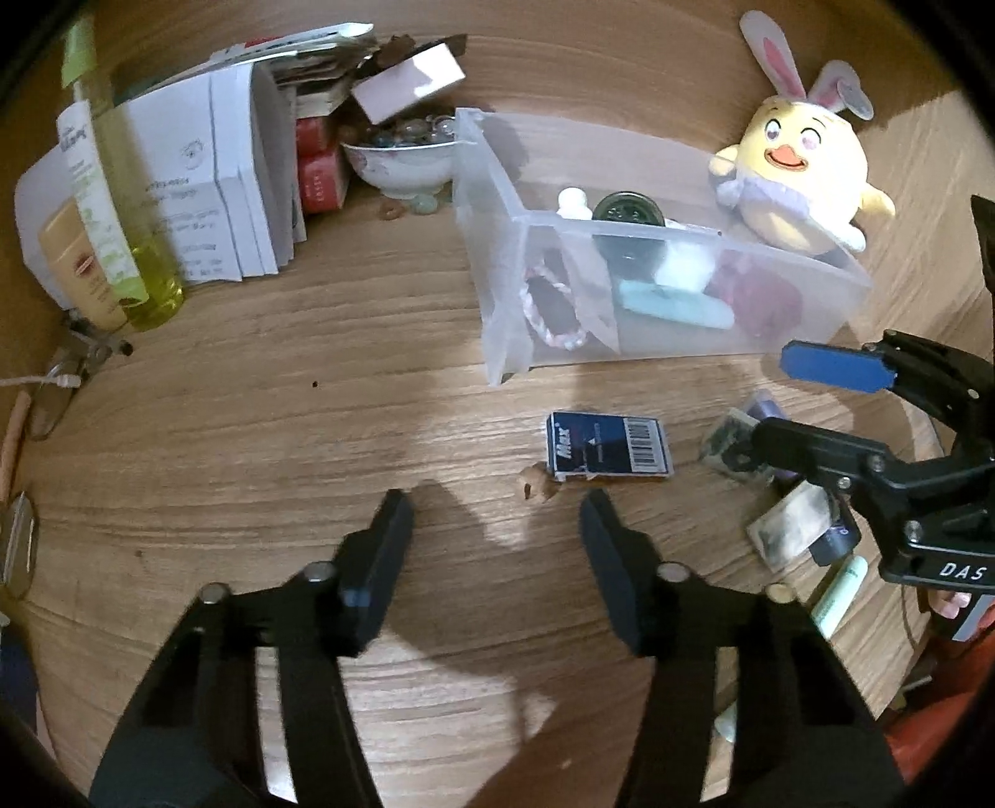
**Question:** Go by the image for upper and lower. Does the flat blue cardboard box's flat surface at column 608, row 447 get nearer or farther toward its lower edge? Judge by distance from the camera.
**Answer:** nearer

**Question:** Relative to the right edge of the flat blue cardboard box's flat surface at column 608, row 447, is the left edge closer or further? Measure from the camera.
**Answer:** closer

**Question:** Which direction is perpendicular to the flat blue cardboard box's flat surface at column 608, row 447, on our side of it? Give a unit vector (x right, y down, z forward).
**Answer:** x=0.09, y=-0.58, z=-0.81

